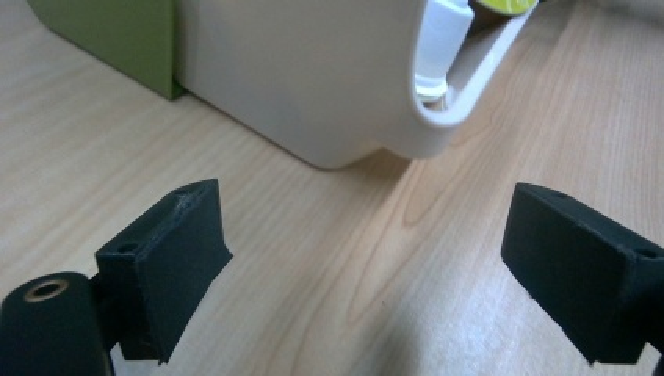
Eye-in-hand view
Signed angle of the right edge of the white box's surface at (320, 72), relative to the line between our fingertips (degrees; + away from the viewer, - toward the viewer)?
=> -33
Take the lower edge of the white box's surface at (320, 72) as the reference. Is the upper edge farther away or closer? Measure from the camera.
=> closer
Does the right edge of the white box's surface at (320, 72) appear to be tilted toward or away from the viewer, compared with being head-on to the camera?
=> toward the viewer
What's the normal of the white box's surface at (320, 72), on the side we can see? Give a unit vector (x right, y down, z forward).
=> x=-0.55, y=0.66, z=-0.51
